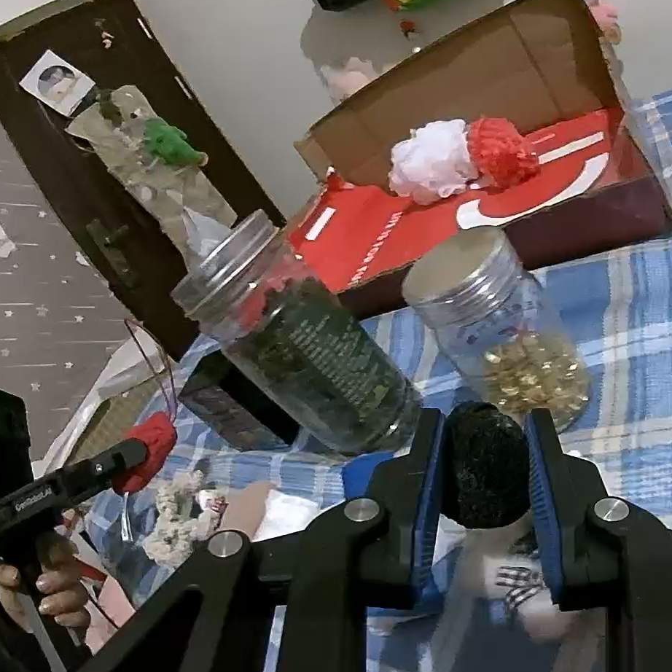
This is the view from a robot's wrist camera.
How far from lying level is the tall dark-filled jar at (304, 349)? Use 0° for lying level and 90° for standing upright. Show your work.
Ends: lower (401, 447); upper (214, 245)
Axis, upper to lower (right, down, forward): x=0.63, y=0.70, z=0.34
Up: x=-0.63, y=-0.67, z=-0.38
Result: 87 degrees.
